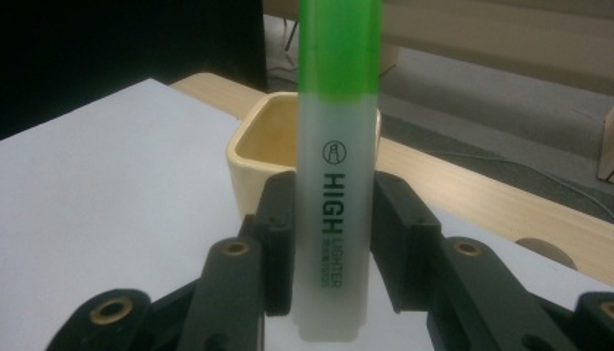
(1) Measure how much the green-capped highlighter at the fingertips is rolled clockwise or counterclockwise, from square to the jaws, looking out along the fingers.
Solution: 0°.
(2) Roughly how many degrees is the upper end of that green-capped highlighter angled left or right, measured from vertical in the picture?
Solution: Right by 2°.
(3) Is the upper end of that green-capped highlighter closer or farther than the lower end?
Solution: Closer.
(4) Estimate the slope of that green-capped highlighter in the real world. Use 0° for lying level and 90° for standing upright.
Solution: 56°.
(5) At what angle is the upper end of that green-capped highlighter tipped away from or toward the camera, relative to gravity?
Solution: Away from the camera by 34°.
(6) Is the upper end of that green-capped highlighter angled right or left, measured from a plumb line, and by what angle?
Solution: Left by 4°.
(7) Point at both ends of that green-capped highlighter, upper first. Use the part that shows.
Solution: 342,0 and 330,342
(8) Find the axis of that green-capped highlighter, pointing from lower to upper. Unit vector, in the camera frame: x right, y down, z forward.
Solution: (0.02, -0.99, -0.17)
